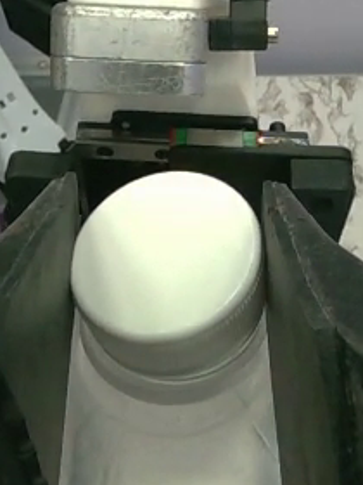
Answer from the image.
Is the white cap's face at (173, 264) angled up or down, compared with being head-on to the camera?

up

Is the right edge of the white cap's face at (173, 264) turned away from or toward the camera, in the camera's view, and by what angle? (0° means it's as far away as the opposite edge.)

toward the camera by 7°

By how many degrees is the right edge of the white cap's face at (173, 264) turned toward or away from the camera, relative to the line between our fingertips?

toward the camera by 3°

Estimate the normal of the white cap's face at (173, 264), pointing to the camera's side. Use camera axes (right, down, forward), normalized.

(-0.10, -0.50, -0.86)

